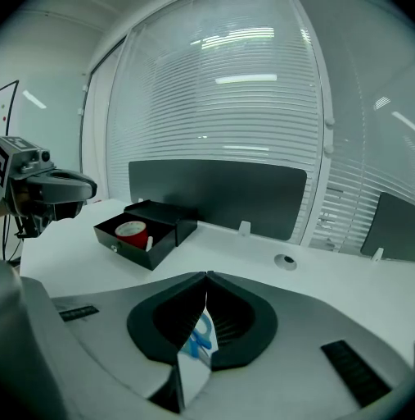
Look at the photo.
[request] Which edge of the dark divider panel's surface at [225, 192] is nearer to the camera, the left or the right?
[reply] right
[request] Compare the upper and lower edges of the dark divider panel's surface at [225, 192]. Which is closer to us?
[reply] upper
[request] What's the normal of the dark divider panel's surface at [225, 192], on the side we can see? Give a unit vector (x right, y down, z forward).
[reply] x=-0.41, y=0.29, z=-0.86
